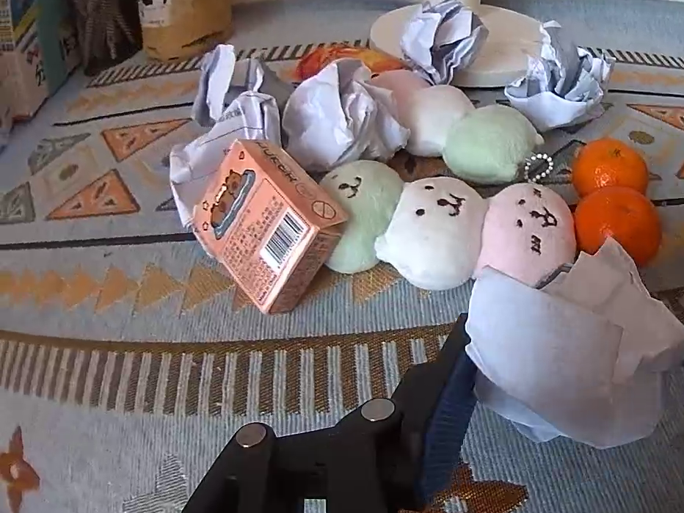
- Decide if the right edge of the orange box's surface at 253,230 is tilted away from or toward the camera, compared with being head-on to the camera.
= toward the camera
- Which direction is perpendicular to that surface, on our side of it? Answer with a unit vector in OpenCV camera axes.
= [-0.46, -0.02, -0.89]
